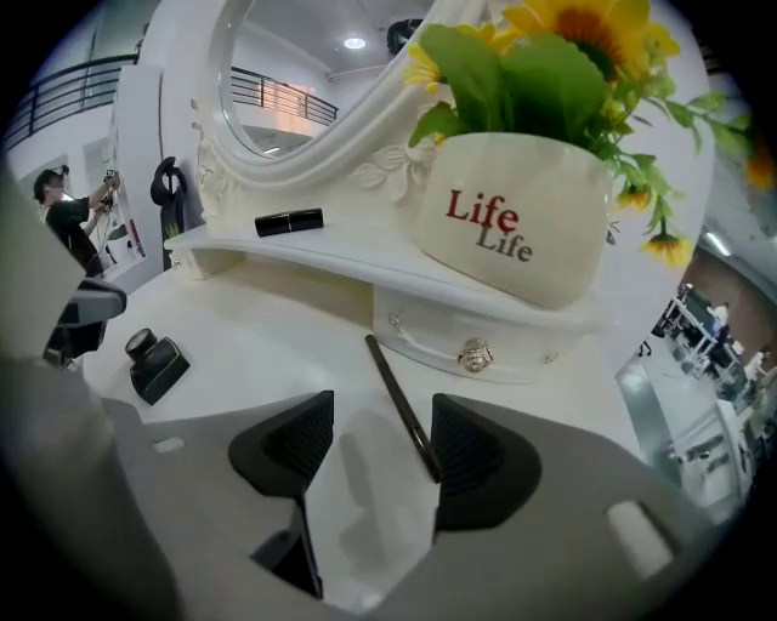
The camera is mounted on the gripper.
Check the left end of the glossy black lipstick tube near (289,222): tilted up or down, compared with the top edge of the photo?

Down

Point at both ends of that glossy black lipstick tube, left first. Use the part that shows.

(256,228) and (322,217)

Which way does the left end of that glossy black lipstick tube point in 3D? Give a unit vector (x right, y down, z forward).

[-0.94, 0.20, -0.28]

